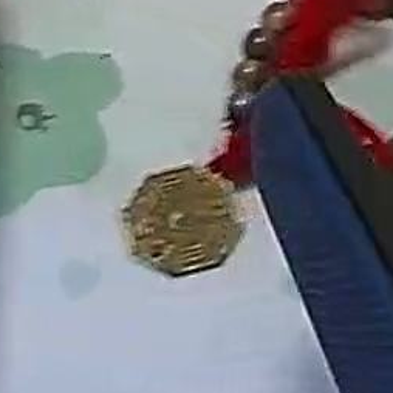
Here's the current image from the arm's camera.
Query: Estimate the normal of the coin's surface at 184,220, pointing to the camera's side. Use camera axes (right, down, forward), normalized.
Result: x=0.07, y=-0.42, z=-0.91
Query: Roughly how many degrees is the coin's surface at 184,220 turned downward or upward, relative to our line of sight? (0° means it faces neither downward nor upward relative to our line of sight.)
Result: 23 deg up
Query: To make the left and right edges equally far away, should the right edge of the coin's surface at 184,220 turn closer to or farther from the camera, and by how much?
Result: turn it 4 deg closer to the camera
